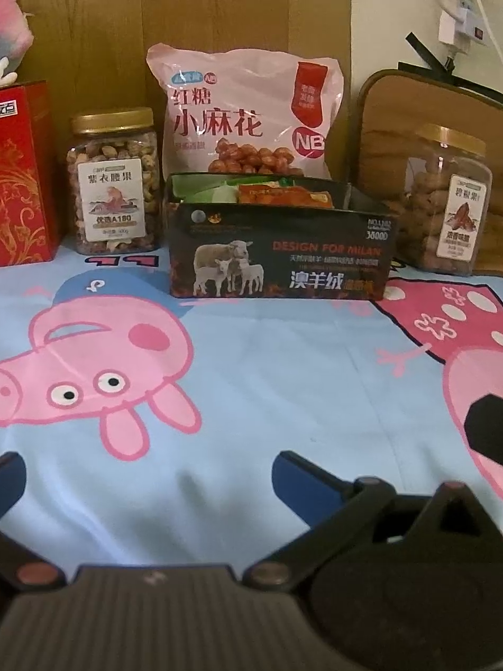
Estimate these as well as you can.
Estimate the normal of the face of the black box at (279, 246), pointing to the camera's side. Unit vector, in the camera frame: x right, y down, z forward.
x=0.15, y=0.56, z=-0.81
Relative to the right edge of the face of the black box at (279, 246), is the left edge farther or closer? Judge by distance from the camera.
closer
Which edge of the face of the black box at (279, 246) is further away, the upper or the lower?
lower
